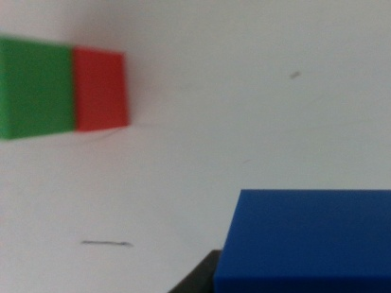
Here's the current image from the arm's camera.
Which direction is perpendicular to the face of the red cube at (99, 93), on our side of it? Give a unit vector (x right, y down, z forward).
(0.92, 0.05, -0.39)
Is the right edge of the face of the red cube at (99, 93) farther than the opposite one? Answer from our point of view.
yes
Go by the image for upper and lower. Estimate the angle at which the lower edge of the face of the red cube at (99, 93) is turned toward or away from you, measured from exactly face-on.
0°
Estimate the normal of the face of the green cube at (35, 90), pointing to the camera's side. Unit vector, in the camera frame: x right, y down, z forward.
(0.90, 0.05, -0.43)
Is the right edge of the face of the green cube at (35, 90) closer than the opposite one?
no
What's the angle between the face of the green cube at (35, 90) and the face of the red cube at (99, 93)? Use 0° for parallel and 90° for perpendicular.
3°
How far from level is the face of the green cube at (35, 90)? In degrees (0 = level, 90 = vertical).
84°
